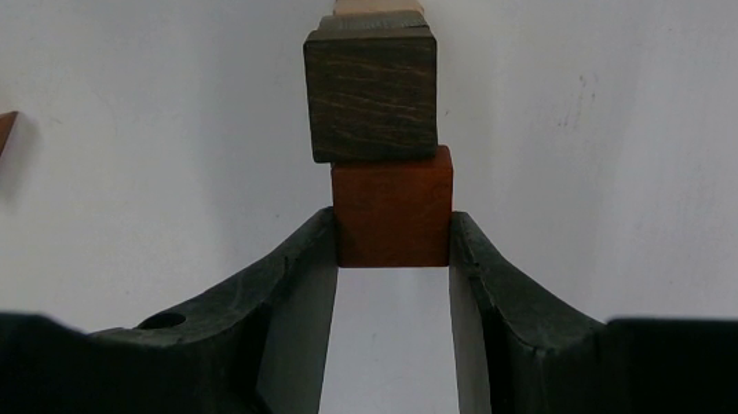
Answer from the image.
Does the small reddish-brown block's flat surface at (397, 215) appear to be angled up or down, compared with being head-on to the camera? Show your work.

Normal (right, down, forward): x=-0.06, y=0.47, z=-0.88
Result: Down

